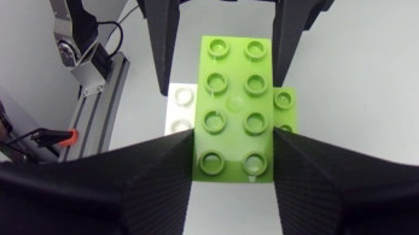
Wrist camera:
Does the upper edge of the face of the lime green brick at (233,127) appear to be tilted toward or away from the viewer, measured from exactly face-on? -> Away
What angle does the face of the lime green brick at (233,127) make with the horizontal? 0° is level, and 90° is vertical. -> 30°
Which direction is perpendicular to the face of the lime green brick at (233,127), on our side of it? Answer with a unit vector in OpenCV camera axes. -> x=-0.04, y=-0.26, z=-0.97
